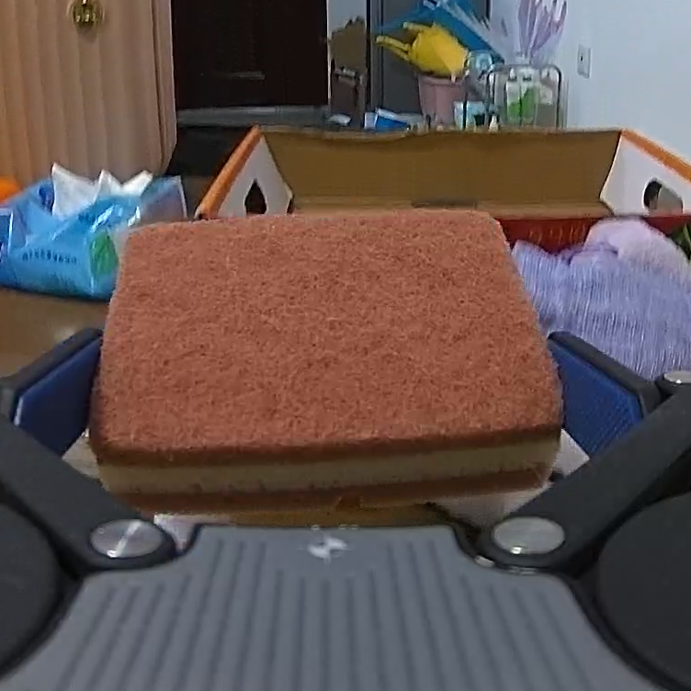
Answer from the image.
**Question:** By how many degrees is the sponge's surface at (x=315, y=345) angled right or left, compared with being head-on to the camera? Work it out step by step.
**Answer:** Normal (right, down, forward): [0.03, -0.61, -0.79]
Result: 0°.

